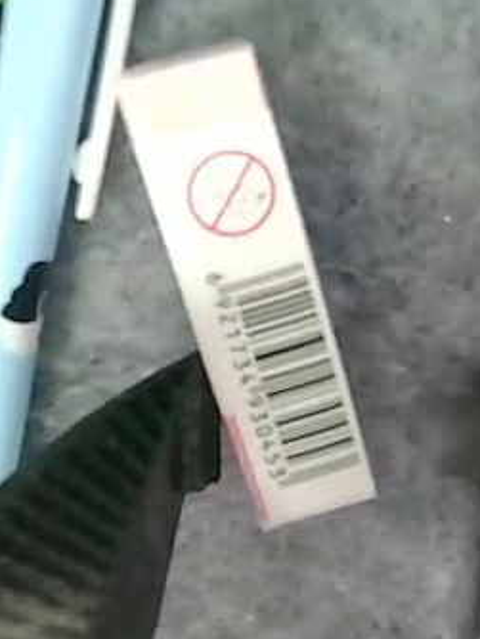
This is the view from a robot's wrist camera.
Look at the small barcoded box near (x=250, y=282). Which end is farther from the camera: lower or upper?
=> the lower end
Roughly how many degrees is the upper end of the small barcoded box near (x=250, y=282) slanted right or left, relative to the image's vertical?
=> left by 16 deg
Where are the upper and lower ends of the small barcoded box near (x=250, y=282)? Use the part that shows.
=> (x=183, y=53) and (x=317, y=516)
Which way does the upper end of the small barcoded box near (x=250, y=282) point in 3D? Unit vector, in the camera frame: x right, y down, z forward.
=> (-0.26, -0.86, -0.43)
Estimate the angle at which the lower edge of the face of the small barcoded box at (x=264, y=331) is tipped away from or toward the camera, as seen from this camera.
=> away from the camera by 27 deg
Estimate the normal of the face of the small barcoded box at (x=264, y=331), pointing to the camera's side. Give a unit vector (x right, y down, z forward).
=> (0.04, 0.44, -0.90)
